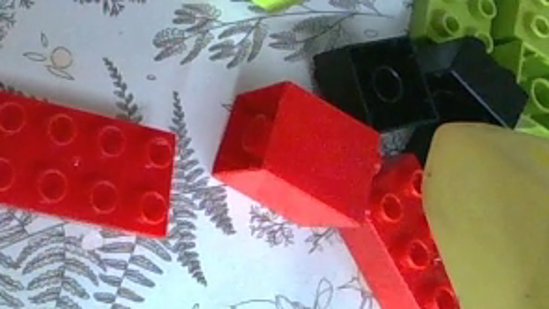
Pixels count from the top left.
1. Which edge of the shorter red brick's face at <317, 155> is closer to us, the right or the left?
left
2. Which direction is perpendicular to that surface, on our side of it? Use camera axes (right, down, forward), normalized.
x=0.55, y=-0.09, z=-0.83
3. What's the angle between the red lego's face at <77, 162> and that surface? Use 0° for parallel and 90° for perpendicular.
1 degree
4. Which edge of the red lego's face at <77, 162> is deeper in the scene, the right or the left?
right
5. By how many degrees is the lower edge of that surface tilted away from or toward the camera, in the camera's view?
2 degrees toward
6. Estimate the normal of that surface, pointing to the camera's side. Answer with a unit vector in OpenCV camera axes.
x=0.55, y=-0.07, z=-0.83
